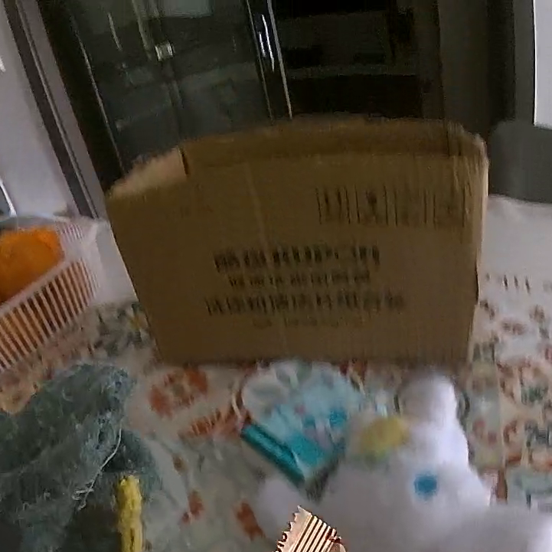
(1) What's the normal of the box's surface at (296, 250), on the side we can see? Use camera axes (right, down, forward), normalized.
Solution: x=-0.20, y=0.51, z=-0.84
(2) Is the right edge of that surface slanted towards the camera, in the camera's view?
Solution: Yes.
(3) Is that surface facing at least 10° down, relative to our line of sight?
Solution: Yes.
